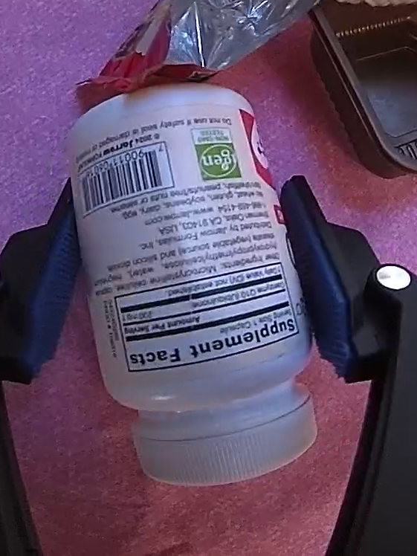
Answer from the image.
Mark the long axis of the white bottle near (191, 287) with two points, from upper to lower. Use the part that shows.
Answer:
(159, 86) and (226, 483)
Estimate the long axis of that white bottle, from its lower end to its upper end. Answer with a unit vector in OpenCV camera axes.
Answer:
x=-0.17, y=-0.99, z=0.03
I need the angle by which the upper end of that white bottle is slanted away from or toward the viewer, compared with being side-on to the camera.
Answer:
1 deg away.
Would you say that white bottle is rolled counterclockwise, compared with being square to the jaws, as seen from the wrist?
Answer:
Yes.
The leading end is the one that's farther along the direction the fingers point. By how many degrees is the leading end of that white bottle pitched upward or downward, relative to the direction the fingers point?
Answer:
47 deg up.
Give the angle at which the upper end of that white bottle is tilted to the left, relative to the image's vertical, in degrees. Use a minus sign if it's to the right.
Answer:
10
